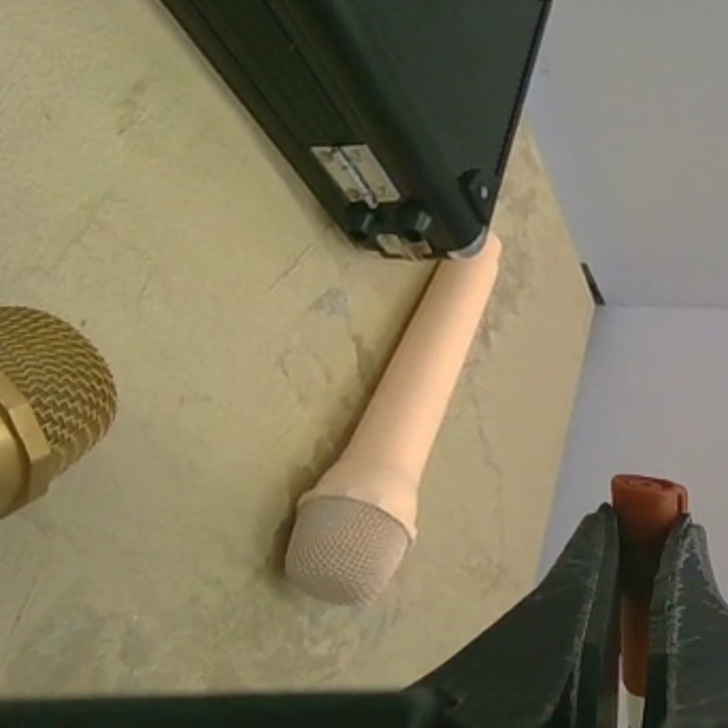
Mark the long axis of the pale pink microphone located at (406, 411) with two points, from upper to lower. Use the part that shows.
(487, 232) and (323, 599)
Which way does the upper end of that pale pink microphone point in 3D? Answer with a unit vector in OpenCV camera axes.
[0.34, -0.67, 0.66]
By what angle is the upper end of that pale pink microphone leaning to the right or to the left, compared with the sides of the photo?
To the right by 24 degrees
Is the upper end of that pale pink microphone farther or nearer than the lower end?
Farther
